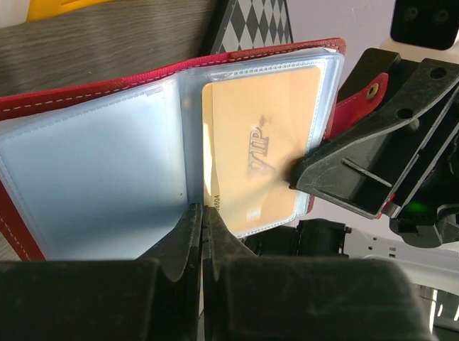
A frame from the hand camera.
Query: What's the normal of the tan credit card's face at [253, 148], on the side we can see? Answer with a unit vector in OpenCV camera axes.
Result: (0.45, 0.53, -0.72)
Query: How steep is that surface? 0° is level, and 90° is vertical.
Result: 43 deg.
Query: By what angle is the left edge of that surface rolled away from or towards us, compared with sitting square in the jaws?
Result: Towards us by 23 deg.
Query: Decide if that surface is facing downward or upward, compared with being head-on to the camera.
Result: Downward.
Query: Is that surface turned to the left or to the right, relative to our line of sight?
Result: To the right.
